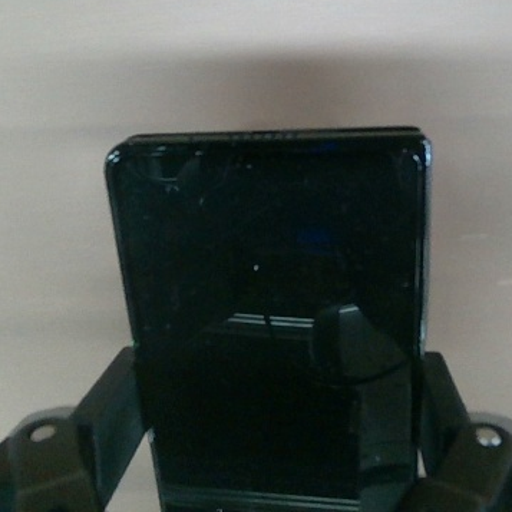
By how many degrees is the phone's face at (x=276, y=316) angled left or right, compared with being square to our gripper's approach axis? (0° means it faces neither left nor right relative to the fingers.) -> 5 degrees left
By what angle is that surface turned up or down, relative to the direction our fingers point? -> 8 degrees down
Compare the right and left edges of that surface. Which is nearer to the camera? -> the right edge
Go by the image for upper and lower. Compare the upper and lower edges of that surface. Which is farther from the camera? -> the lower edge
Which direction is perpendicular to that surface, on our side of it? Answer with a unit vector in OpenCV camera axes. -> (-0.19, 0.40, -0.90)
